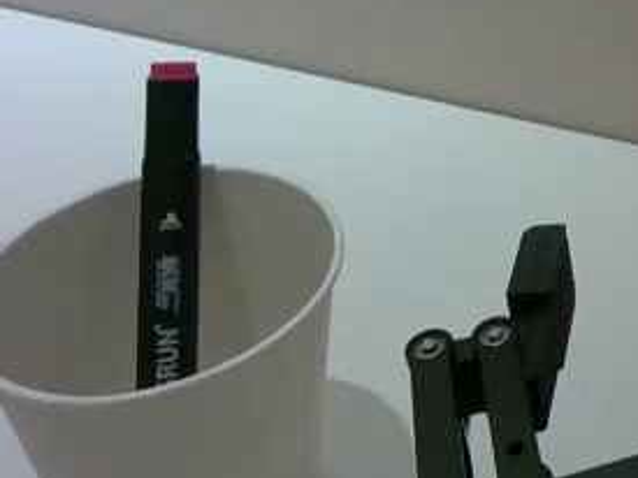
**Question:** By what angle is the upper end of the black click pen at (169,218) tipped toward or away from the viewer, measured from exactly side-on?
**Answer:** Toward the viewer by 6 degrees.

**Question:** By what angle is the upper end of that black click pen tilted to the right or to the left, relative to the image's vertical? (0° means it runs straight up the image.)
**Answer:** To the right by 1 degree.

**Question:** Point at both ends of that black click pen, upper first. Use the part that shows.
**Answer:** (172,63) and (166,383)

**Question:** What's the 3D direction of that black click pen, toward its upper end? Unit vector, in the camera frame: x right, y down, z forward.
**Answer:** [-0.05, -0.99, -0.14]

